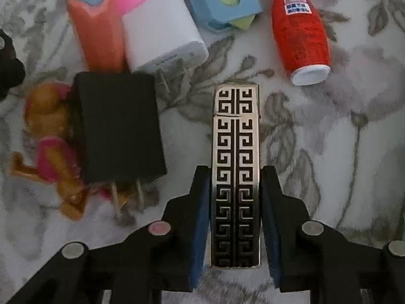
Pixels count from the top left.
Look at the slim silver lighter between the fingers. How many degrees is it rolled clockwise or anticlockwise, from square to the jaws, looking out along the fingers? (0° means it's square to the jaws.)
1 deg anticlockwise.
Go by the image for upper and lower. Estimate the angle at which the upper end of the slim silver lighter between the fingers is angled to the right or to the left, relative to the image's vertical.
1 deg left.
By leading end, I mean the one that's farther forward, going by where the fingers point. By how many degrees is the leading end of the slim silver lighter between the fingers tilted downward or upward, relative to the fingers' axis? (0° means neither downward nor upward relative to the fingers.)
53 deg up.
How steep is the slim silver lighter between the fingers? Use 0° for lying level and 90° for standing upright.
2 deg.
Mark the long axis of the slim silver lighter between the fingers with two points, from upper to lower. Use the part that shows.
(234, 83) and (236, 268)
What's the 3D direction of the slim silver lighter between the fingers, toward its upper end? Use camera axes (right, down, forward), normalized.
(0.02, -0.98, 0.20)
